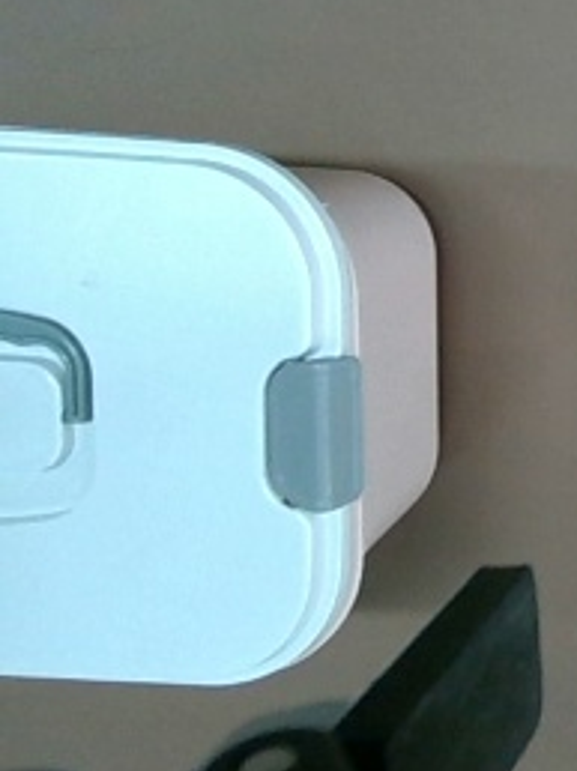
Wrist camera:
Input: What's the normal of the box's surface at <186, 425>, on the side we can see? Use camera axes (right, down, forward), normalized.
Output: x=-0.52, y=0.26, z=-0.81
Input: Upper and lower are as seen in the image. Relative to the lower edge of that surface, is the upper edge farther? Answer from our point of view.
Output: No
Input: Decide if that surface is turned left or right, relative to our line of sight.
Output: Left
